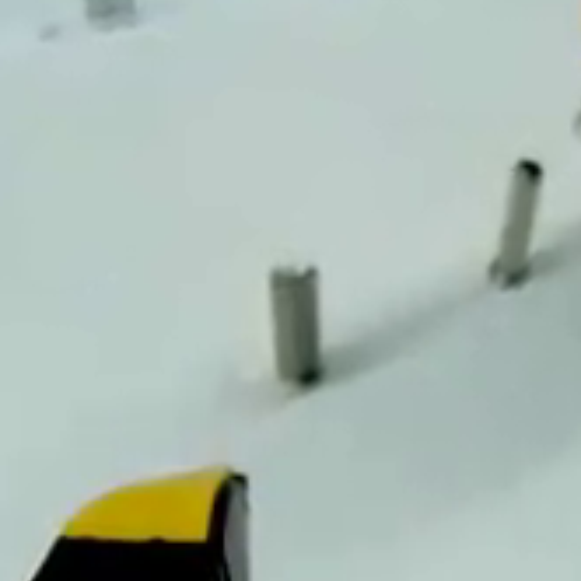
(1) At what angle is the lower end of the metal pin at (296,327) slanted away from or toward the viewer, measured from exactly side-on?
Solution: 50 degrees away
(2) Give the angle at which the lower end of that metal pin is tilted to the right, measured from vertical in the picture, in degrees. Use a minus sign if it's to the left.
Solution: 3
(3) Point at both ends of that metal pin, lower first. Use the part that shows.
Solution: (300,386) and (293,267)
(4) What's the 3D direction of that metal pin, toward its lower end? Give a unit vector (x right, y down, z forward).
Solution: [0.03, 0.68, 0.73]
